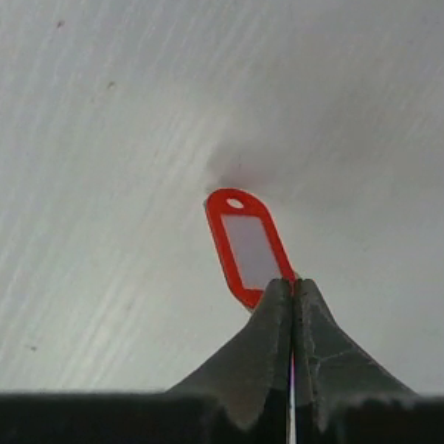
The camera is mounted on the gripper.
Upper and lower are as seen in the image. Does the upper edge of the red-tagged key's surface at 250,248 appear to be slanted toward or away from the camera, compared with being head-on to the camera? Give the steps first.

Normal (right, down, forward): (0.19, -0.78, -0.60)
Result: away from the camera

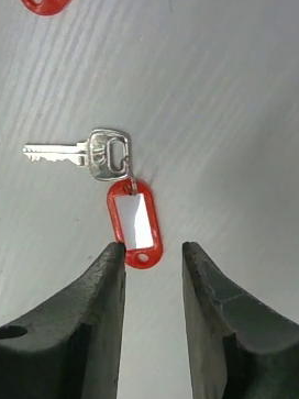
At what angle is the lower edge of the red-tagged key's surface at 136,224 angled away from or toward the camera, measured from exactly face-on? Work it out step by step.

Normal (right, down, forward): (-0.18, 0.39, -0.90)
Result: away from the camera by 27 degrees

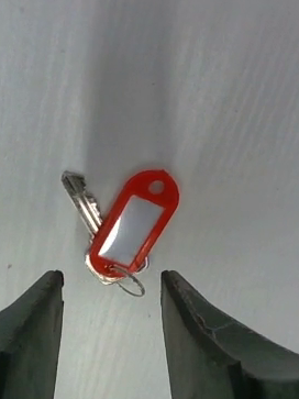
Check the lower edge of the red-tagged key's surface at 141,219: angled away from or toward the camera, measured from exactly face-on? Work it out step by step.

Normal (right, down, forward): (0.13, 0.47, -0.87)
Result: away from the camera

